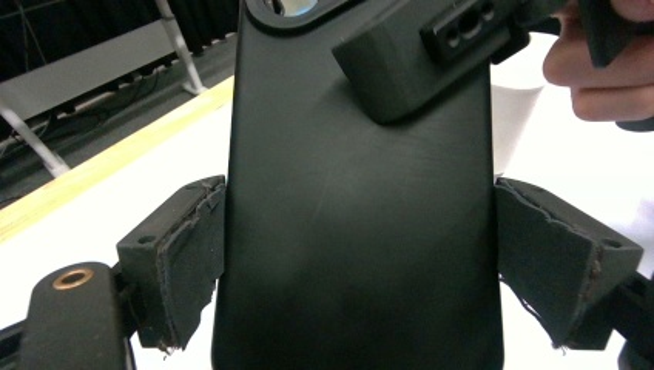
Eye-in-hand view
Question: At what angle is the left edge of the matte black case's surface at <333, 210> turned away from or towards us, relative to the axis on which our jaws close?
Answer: away from us by 3 deg

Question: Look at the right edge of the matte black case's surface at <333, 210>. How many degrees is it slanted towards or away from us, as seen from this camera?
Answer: towards us by 2 deg

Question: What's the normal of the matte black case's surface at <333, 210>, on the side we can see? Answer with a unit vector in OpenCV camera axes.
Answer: (-0.05, -0.11, -0.99)

